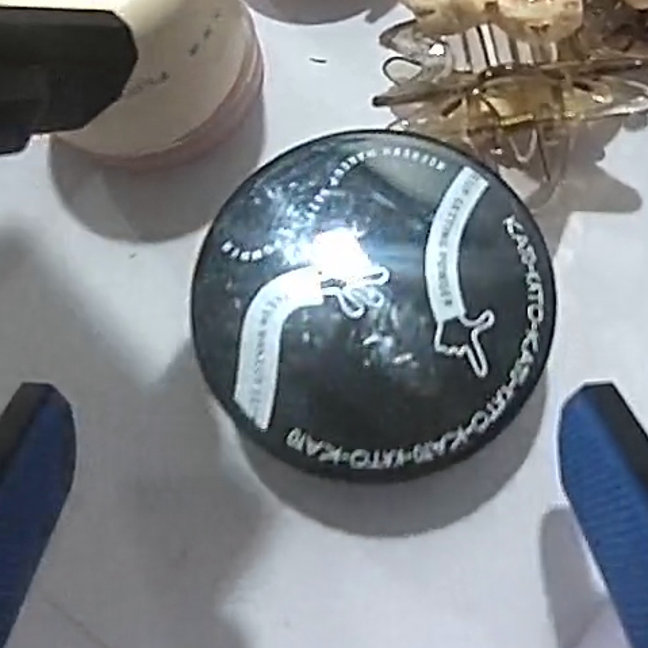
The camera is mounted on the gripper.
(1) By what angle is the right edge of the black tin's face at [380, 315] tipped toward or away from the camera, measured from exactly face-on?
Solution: toward by 1 deg
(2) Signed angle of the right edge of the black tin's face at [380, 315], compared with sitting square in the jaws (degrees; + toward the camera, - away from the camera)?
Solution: 6
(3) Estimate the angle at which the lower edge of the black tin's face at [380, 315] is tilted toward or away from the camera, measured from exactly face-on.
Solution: toward by 13 deg
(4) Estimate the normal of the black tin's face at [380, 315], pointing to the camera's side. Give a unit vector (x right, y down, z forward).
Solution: (-0.09, -0.21, -0.97)
